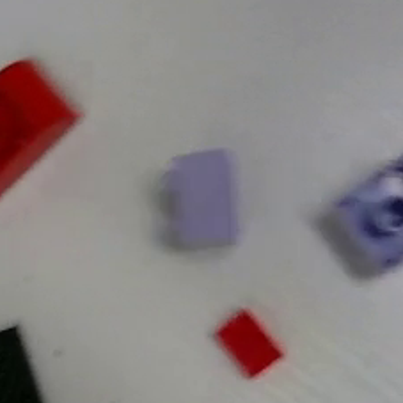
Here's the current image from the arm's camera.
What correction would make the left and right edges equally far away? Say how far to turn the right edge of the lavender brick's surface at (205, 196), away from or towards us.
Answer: turn it away from us by 6°
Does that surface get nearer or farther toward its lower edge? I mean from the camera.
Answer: nearer
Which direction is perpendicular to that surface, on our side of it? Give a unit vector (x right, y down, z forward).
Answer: [-0.10, -0.16, -0.98]
